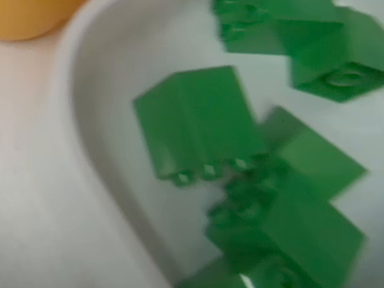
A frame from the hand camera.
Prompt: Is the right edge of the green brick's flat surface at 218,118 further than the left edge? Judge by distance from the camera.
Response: Yes

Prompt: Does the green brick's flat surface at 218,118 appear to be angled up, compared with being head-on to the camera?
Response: Yes

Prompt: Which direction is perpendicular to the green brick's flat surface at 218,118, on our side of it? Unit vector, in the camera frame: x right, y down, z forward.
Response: [0.58, -0.31, -0.75]

